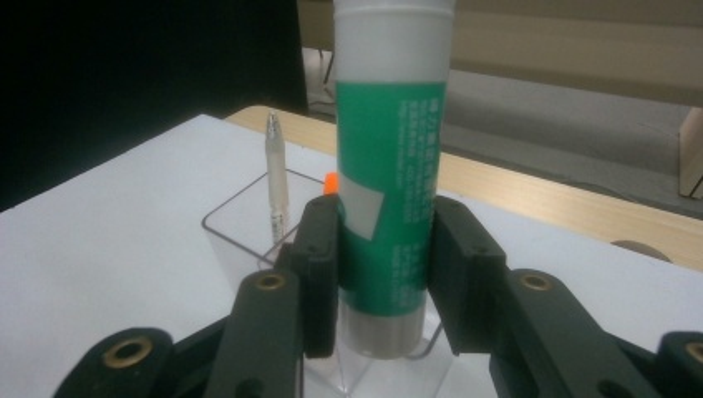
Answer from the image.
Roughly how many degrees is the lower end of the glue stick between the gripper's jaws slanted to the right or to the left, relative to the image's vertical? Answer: To the left by 4°.
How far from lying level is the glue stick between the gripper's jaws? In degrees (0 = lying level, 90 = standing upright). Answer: 70°.
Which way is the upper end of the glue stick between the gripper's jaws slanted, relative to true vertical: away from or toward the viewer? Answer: Away from the viewer.
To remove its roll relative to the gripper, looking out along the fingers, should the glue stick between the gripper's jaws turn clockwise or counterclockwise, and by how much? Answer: Turn it counterclockwise by 1°.
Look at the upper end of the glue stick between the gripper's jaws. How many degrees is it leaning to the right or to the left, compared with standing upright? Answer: To the right by 4°.
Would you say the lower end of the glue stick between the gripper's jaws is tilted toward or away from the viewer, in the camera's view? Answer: Away from the viewer.
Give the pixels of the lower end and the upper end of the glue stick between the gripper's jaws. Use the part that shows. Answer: (376, 357) and (399, 0)
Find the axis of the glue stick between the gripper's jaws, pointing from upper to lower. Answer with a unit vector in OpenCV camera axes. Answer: [-0.03, 0.94, 0.33]
